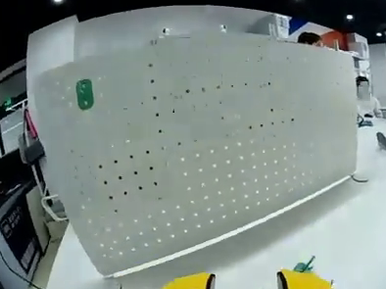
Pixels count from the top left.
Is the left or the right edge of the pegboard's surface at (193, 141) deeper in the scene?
Right.

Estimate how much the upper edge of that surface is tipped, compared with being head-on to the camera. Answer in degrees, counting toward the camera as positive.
7

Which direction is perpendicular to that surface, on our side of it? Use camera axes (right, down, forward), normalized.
x=0.28, y=0.13, z=-0.95

